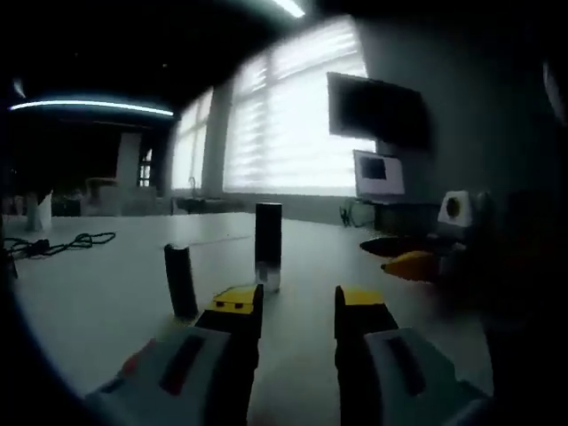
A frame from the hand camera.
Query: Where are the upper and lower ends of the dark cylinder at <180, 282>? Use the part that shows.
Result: <177, 244> and <187, 320>
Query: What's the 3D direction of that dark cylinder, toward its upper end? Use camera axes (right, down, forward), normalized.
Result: x=0.04, y=-1.00, z=-0.04
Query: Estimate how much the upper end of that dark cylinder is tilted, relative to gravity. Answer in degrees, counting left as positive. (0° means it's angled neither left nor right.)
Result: -2
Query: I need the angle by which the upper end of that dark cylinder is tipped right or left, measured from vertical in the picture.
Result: left by 7°
